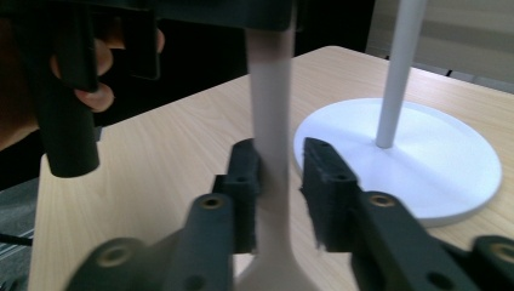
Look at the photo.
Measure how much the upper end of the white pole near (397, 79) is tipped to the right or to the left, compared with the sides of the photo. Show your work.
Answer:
Ends: upper (413, 0); lower (383, 147)
Result: 11° right.
